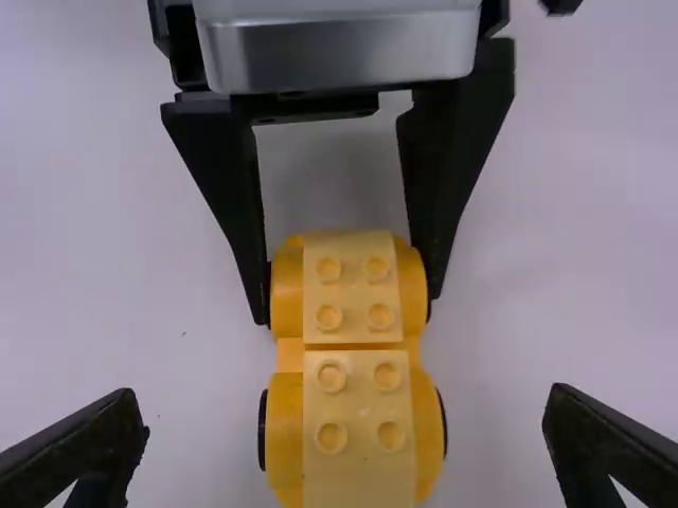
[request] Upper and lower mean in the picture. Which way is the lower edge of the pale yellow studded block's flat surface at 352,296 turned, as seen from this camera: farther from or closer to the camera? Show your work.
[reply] Normal (right, down, forward): (0.01, -0.41, -0.91)
Result: Closer to the camera.
